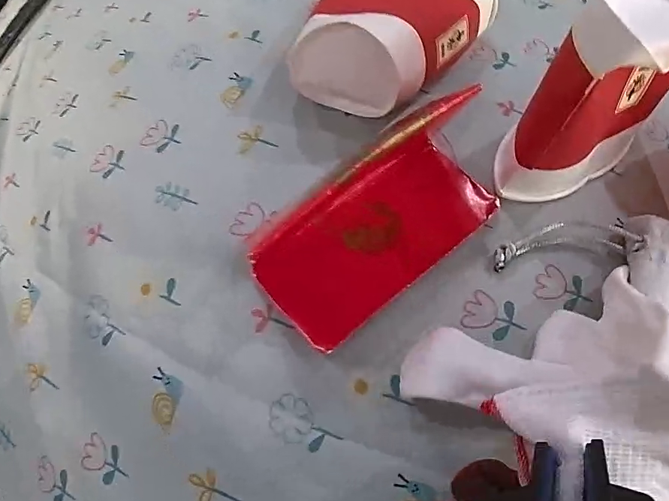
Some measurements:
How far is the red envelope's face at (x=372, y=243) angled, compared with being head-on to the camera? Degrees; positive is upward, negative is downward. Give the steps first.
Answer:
Normal (right, down, forward): [-0.12, -0.43, -0.89]
Result: 27
